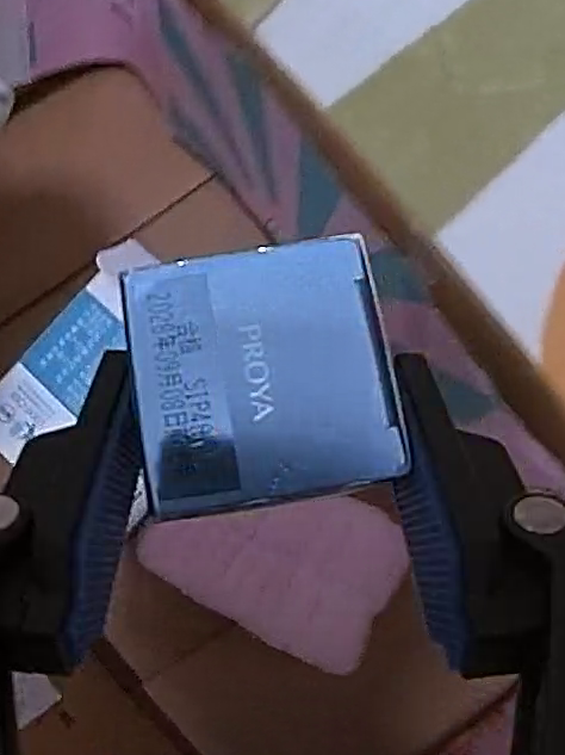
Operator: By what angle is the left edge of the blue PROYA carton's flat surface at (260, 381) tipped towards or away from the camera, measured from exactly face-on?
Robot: 1 degree away from the camera
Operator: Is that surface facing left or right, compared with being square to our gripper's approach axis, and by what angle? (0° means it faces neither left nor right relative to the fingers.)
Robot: 2 degrees left
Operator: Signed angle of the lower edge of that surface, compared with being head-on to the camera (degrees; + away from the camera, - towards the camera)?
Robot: -4
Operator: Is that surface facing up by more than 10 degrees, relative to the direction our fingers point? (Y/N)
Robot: Y
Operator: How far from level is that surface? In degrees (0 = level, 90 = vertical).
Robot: 6 degrees
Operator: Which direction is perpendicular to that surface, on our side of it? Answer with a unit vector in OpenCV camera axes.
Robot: (0.01, -0.08, -1.00)
